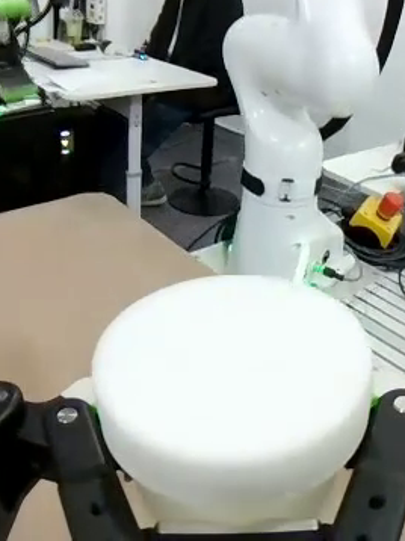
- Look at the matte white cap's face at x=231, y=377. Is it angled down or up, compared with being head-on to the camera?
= up
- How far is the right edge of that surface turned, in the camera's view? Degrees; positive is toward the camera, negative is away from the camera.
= 7
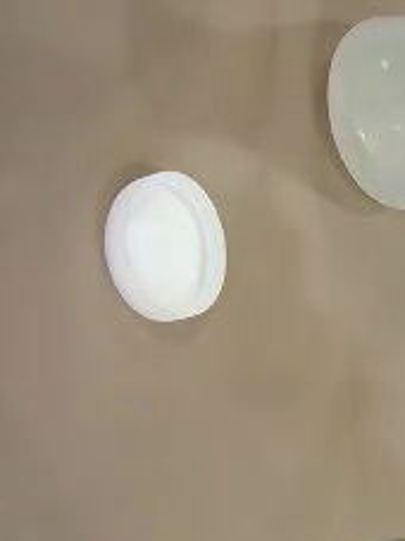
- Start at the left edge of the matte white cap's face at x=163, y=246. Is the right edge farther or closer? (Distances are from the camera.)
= farther
